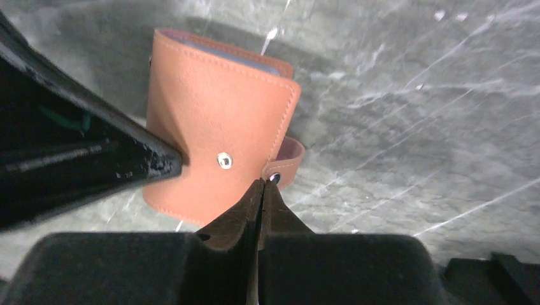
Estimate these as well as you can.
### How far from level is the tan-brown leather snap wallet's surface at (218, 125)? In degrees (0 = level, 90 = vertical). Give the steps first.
Normal (right, down, forward): [-0.16, 0.45, -0.88]
Up: [-0.09, 0.46, -0.88]
Result: 4 deg

